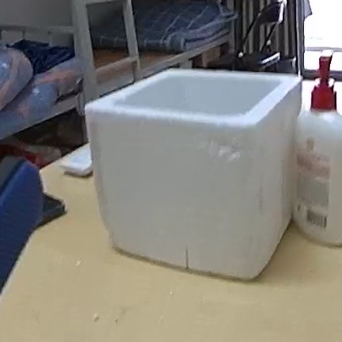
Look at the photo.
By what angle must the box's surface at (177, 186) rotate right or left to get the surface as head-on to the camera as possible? turn it right by 29°
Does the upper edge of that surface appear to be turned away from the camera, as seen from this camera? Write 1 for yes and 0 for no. 0
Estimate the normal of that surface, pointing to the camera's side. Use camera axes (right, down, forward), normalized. x=-0.46, y=0.39, z=-0.80
